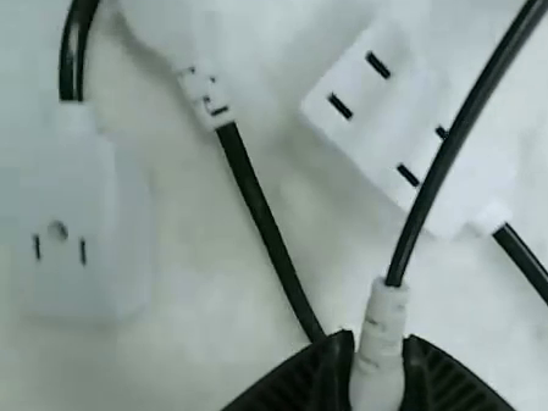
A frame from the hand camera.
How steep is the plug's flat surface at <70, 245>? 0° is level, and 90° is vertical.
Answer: 6°
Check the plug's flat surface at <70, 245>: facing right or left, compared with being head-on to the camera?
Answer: Left
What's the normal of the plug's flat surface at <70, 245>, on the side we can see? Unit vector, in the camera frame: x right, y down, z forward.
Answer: x=-0.31, y=0.06, z=-0.95
